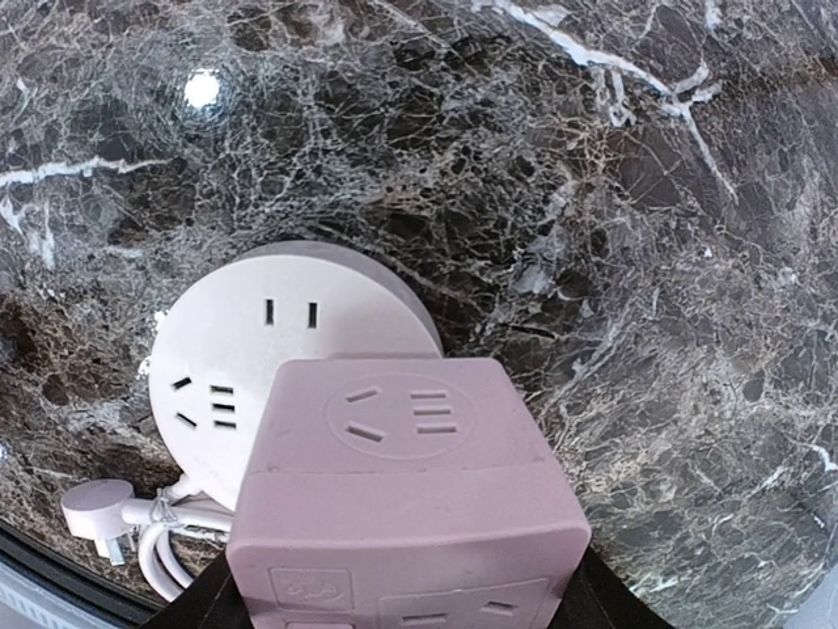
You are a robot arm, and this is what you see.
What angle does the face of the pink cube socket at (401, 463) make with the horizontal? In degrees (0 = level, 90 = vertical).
83°
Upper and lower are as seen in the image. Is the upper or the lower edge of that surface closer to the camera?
Lower
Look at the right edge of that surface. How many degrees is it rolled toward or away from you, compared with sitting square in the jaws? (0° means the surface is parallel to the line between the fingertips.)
Away by 4°
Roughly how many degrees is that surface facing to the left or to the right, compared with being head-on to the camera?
Right by 4°
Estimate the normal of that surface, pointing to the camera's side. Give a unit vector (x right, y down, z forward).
(0.06, -0.92, -0.39)
